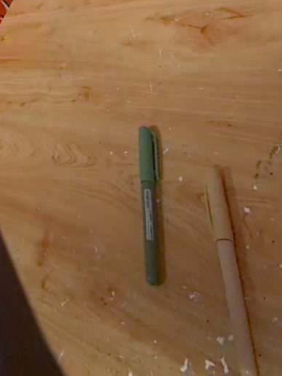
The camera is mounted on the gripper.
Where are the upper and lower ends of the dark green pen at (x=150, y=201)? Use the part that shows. (x=147, y=126) and (x=153, y=285)
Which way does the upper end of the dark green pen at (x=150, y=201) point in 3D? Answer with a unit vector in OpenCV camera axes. (0.06, -0.86, 0.51)
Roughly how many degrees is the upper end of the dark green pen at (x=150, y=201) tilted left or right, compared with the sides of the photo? Left by 2 degrees.
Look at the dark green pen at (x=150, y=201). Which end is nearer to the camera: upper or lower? Lower.
